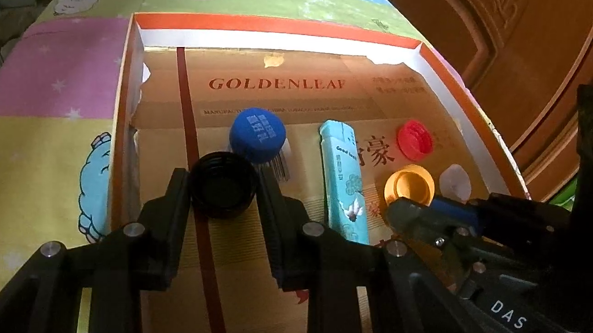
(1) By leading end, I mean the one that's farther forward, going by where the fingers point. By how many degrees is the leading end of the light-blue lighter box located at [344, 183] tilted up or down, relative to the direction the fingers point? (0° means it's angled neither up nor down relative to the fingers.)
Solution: Up by 35 deg.
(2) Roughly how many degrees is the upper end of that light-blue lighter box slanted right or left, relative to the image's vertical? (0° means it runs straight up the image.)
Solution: Left by 9 deg.
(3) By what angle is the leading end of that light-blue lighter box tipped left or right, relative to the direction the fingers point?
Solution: Right by 3 deg.
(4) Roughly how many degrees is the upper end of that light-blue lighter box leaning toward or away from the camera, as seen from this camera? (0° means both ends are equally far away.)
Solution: Away by 22 deg.
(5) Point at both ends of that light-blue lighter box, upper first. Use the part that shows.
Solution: [331, 119] and [352, 247]
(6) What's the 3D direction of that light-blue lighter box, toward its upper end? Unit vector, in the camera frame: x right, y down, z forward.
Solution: (-0.09, -0.89, 0.44)
